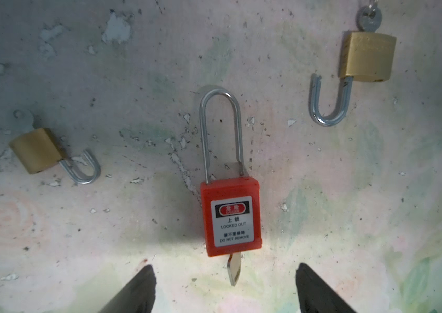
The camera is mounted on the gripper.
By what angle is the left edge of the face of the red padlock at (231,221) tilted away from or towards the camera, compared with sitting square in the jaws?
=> 7° towards
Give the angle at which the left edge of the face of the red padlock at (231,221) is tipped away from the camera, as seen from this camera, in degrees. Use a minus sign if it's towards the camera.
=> -10
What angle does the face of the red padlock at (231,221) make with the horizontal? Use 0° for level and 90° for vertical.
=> 2°
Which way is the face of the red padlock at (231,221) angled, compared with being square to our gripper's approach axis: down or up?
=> up
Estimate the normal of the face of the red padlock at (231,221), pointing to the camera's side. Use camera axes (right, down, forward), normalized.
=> [0.11, 0.04, -0.99]
